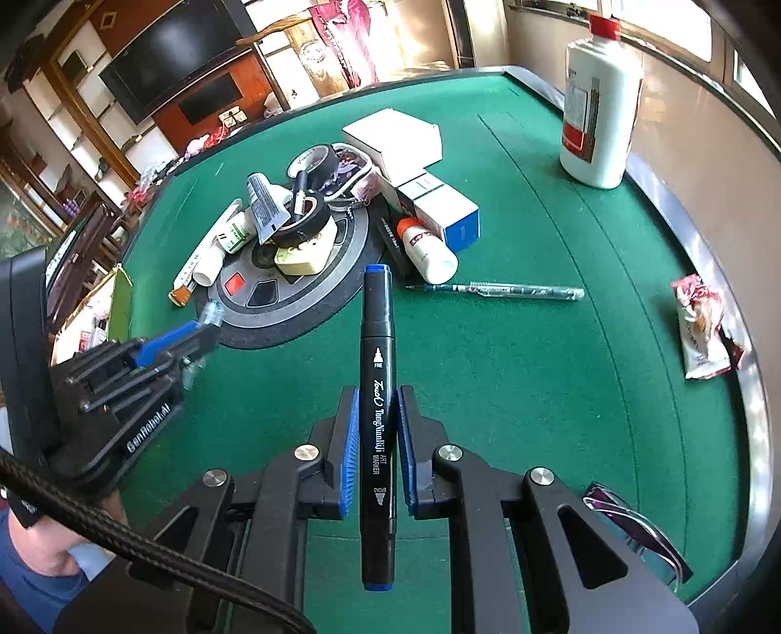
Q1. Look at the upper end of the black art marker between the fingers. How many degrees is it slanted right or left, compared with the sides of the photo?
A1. 0°

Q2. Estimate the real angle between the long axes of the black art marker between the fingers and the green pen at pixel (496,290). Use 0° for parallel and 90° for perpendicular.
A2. 81°

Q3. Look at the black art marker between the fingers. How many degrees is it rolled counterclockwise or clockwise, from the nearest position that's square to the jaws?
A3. 0°

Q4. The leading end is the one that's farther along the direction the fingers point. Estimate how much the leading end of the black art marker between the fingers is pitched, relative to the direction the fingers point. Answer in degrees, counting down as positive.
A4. -56

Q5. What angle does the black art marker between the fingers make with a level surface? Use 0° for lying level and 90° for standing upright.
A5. 8°

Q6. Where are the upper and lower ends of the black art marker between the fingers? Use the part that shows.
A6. (377,264) and (377,591)

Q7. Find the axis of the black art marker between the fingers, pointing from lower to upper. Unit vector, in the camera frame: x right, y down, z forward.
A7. x=-0.02, y=-0.93, z=0.36

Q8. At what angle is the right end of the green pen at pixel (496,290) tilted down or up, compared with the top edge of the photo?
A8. 3° down

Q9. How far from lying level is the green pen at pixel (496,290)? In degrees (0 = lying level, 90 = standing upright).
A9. 0°

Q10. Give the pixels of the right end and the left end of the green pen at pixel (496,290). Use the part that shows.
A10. (584,295) and (406,287)

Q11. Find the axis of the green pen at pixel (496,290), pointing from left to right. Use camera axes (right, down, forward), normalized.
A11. x=0.96, y=0.05, z=-0.28

